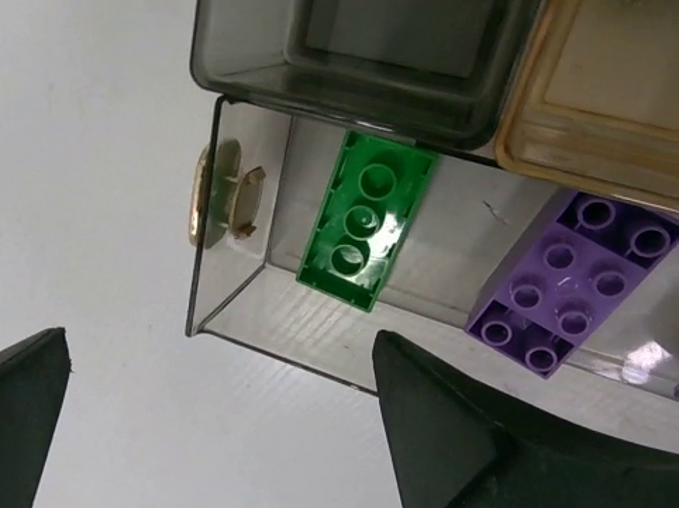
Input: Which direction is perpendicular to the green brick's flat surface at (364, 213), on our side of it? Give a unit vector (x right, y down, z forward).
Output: (-0.28, 0.39, -0.88)
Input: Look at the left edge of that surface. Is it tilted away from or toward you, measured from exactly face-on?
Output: away
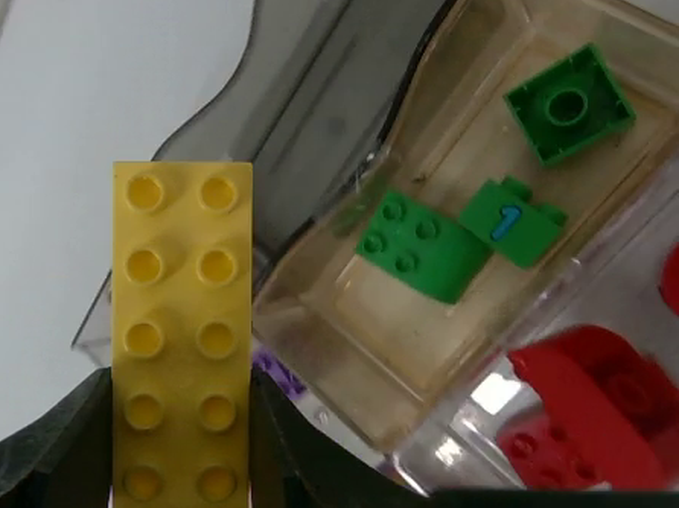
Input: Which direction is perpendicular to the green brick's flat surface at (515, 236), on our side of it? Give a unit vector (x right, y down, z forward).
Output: (-0.40, -0.04, -0.91)
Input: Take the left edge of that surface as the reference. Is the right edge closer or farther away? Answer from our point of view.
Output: closer
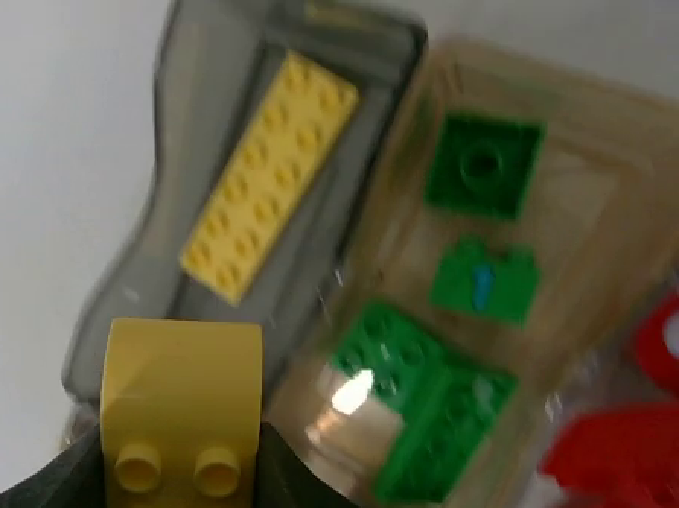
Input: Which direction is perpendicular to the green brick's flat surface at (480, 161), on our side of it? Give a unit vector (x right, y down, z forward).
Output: (-0.31, 0.03, -0.95)
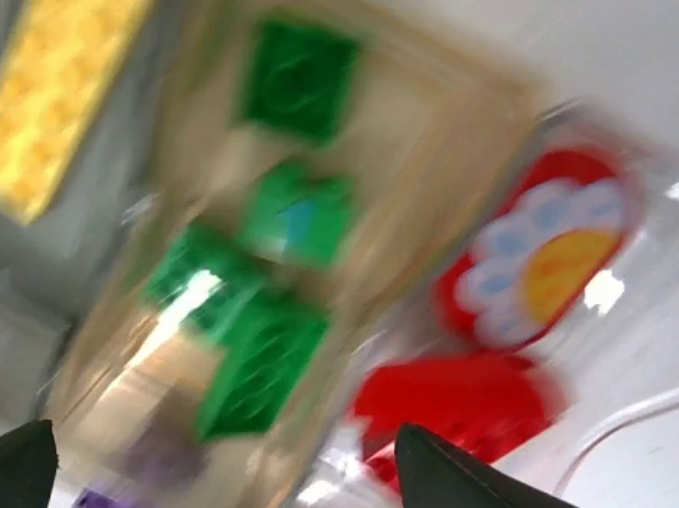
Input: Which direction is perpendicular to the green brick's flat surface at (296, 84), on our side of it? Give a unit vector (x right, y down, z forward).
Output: (-0.12, 0.22, -0.97)
